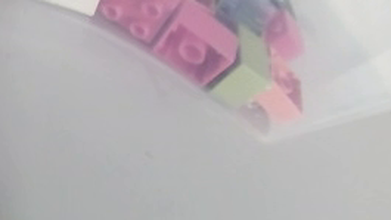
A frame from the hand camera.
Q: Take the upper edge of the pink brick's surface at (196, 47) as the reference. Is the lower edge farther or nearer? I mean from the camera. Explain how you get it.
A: Normal (right, down, forward): (-0.25, 0.71, -0.66)
Result: Farther.
